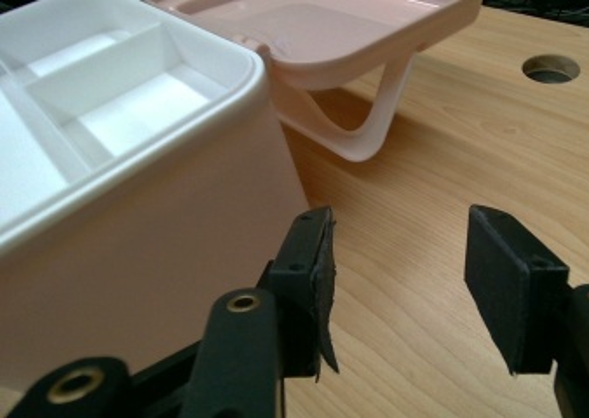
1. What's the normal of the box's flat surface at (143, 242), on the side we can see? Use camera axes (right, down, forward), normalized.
x=0.61, y=0.50, z=-0.61
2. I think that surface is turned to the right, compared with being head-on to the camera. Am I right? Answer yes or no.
Yes
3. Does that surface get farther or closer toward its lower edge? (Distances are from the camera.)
Farther
